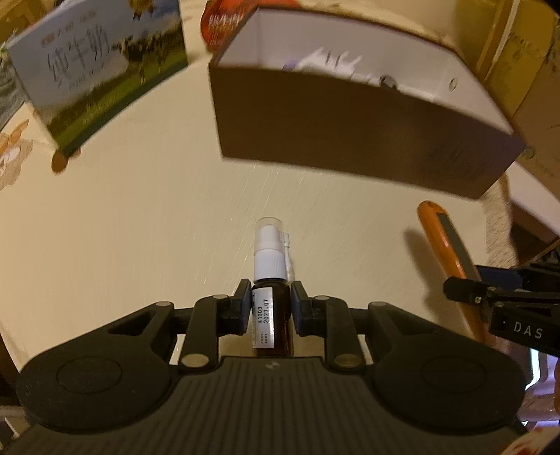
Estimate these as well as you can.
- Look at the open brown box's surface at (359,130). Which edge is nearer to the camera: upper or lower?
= The upper edge
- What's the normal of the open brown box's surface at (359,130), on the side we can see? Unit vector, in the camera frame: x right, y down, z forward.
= [-0.11, 0.88, -0.45]
